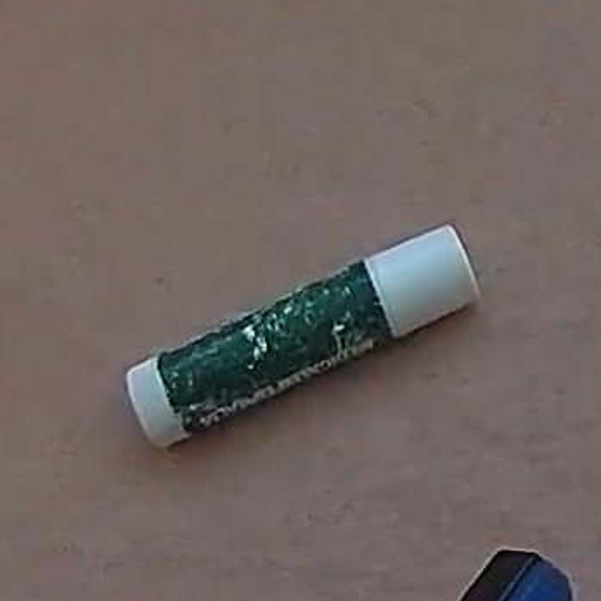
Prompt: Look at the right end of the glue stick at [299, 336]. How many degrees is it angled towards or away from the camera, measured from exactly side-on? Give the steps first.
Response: Ends: right [466, 257]; left [137, 419]
Axis, left to right (right, down, forward): [0.91, -0.41, -0.05]
Result: 3 degrees towards the camera.

